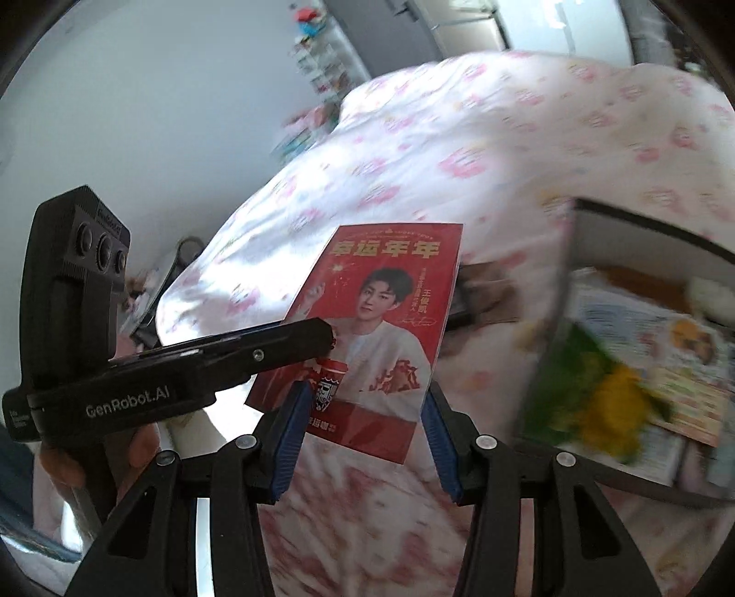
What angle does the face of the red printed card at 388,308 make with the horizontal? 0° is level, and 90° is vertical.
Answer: 10°.
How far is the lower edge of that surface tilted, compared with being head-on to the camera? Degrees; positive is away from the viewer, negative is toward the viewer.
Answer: -34
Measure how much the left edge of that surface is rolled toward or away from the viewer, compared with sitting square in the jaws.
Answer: Away from the viewer by 15°.
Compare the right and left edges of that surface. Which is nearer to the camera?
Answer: The right edge.
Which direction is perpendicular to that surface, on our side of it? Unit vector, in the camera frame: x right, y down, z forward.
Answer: x=-0.25, y=-0.58, z=-0.77
